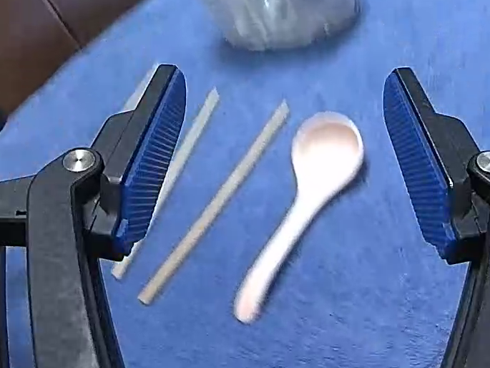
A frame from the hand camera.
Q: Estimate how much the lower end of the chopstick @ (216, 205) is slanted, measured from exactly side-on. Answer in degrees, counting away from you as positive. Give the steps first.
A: Ends: lower (141, 302); upper (288, 103)
Axis, upper to lower (right, down, forward): x=-0.55, y=0.80, z=-0.24
Result: -10
